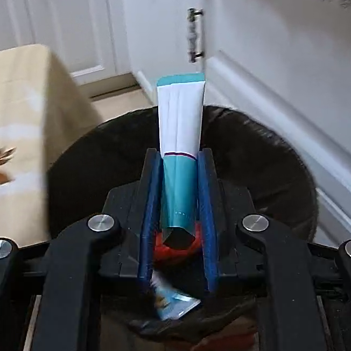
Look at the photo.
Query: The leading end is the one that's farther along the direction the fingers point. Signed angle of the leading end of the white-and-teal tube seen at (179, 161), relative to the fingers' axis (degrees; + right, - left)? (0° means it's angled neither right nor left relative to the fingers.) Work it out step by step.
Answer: Ends: upper (180, 73); lower (179, 249)
Axis, lower to upper (right, down, forward): (0.01, -0.80, 0.60)
Fingers: (0.01, -0.53, 0.85)
Result: 0
